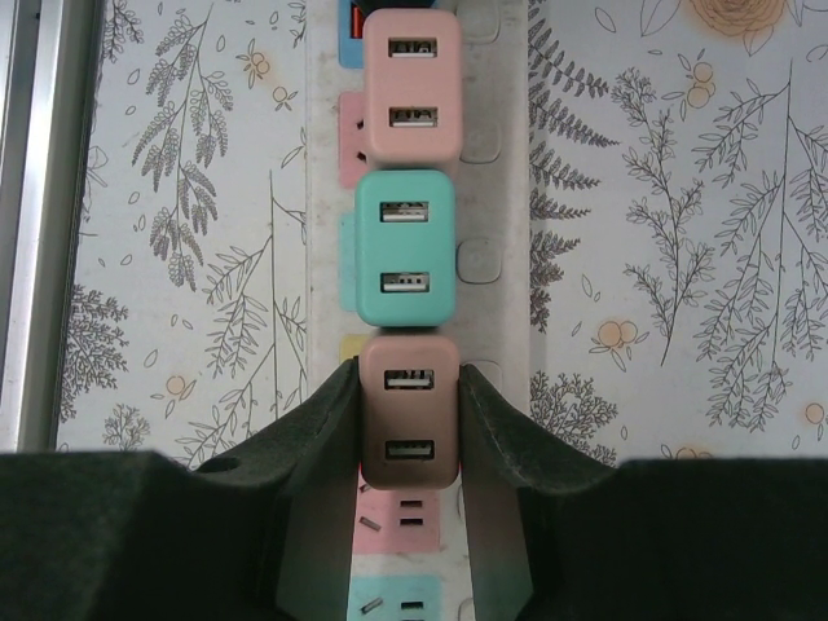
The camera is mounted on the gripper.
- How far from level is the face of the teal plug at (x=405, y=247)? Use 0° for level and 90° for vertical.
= 0°
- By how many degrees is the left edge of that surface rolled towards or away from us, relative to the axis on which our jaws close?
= 2° towards
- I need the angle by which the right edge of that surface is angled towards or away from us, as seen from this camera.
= 0°
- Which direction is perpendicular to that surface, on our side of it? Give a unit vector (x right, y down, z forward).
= [0.02, 0.00, -1.00]
